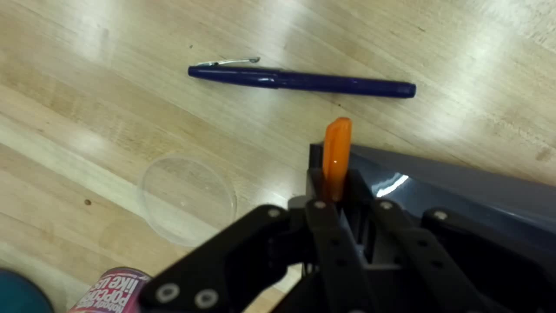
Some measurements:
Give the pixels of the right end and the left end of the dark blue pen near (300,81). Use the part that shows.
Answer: (415,92) and (188,70)
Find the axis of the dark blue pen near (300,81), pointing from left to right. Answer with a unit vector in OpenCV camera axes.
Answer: [0.99, 0.12, -0.10]
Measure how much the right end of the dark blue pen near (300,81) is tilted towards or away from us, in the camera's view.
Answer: 4° towards.
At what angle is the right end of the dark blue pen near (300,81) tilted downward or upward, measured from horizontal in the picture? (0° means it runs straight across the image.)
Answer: 5° down.
